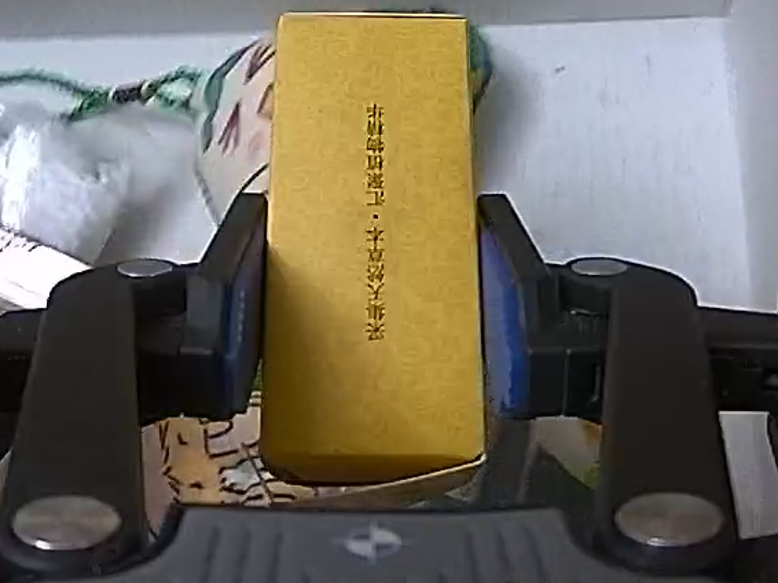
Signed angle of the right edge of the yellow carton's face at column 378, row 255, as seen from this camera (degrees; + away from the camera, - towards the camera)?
2
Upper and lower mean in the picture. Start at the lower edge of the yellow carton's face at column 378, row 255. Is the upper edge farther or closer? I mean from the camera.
Farther.
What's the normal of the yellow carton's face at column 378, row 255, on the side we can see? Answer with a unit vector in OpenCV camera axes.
[0.04, -0.27, -0.96]
